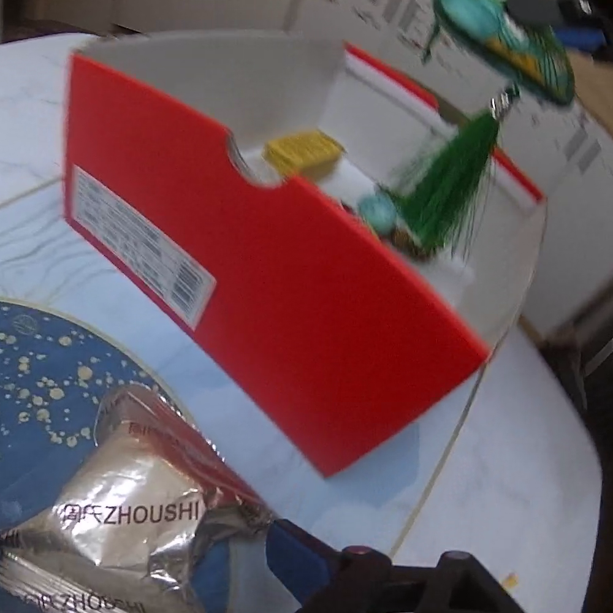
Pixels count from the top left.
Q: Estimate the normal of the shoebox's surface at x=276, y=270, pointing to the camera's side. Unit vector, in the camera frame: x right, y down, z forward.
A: x=-0.54, y=0.41, z=-0.74
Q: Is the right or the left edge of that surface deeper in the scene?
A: left
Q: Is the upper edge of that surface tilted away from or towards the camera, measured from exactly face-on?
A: towards
